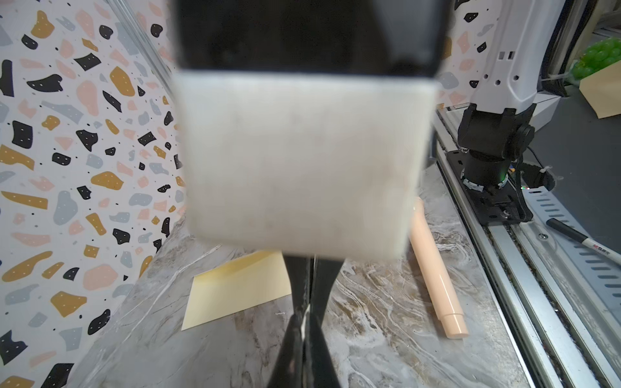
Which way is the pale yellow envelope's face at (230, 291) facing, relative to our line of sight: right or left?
left
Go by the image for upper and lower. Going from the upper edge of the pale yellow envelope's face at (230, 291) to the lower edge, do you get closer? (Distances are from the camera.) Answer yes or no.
yes
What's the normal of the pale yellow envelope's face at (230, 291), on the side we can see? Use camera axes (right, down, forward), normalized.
[-0.27, -0.73, -0.63]
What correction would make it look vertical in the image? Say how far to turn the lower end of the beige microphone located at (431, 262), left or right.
turn it 19 degrees left
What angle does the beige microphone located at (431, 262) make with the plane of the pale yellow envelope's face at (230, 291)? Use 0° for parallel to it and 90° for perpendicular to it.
2 degrees
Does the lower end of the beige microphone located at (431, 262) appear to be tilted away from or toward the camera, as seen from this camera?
toward
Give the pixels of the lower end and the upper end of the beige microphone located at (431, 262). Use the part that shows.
(457, 338) and (409, 200)
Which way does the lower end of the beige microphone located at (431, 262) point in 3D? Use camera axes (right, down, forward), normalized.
[-0.05, 0.69, -0.73]
